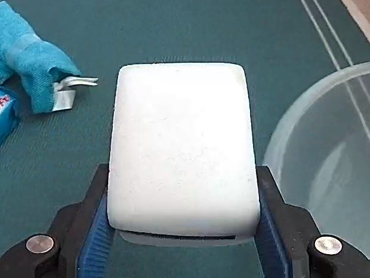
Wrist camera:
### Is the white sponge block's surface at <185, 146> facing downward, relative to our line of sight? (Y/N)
N

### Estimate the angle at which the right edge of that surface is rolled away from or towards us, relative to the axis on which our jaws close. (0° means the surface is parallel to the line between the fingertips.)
towards by 4°

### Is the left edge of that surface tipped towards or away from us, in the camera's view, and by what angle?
away by 3°

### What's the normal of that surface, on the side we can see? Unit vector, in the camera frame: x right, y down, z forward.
x=-0.05, y=-0.51, z=-0.86

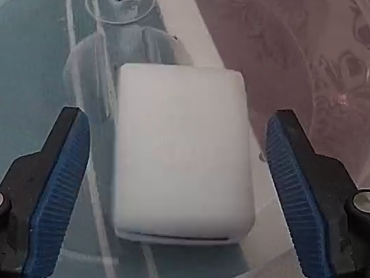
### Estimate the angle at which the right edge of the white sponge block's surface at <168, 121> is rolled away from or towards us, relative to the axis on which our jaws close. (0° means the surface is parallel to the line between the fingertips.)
towards by 3°

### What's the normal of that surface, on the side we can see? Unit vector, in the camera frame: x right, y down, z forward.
x=-0.03, y=-0.48, z=-0.88

